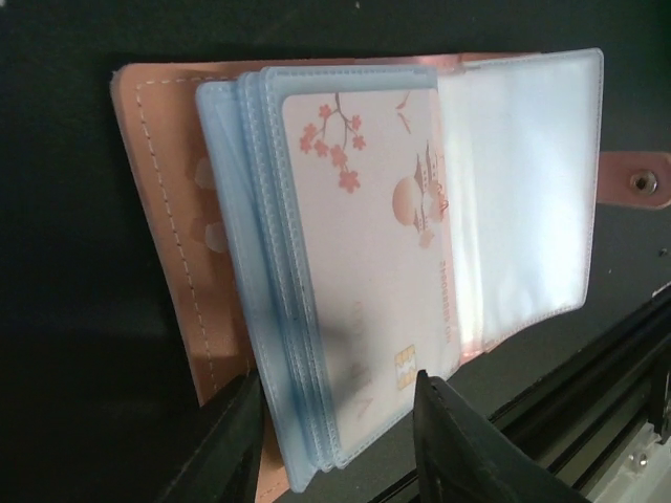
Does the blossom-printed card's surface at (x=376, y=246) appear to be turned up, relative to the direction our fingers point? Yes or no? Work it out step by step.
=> Normal (right, down, forward): [0.64, 0.12, -0.76]
Fingers: [0.02, -0.42, 0.91]
Result: yes
